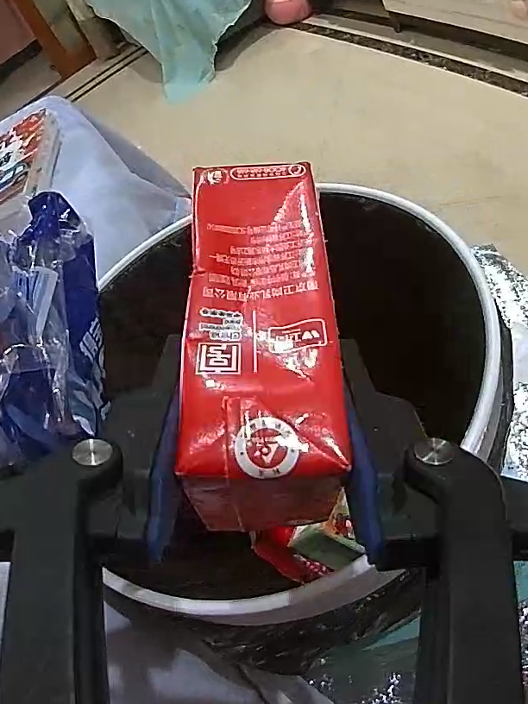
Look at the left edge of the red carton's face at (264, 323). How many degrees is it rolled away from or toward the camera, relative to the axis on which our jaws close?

away by 5°

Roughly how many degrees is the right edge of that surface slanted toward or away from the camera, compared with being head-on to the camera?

toward by 5°

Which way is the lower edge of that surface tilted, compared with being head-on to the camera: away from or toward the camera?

toward

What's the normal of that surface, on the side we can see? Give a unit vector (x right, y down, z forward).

x=-0.07, y=-0.47, z=-0.88

